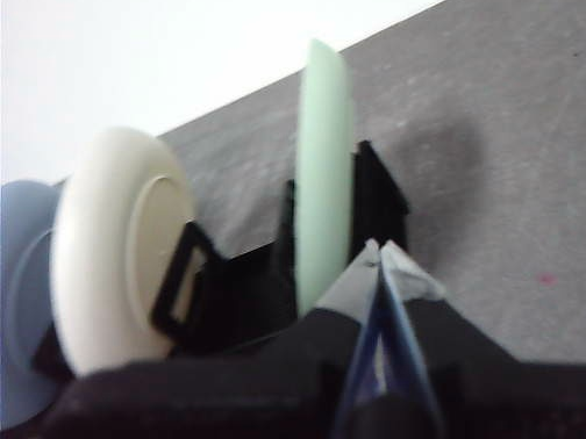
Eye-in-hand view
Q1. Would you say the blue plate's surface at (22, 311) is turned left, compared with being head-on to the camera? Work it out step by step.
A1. Normal (right, down, forward): [0.98, 0.02, -0.22]
Result: No.

